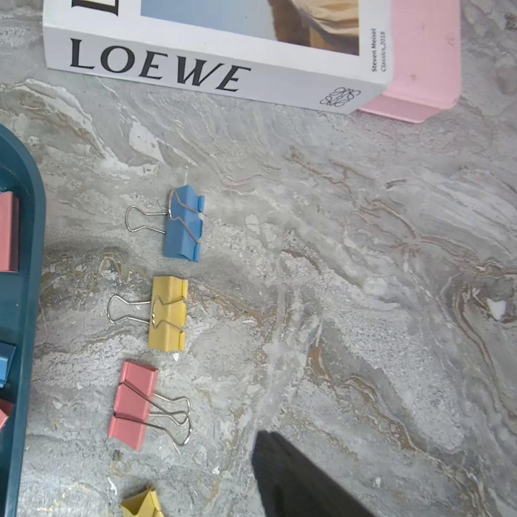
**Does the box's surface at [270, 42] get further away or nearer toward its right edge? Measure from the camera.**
further away

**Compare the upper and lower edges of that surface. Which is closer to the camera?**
the lower edge

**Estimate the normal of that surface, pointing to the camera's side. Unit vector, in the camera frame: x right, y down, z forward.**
x=0.54, y=-0.13, z=-0.83

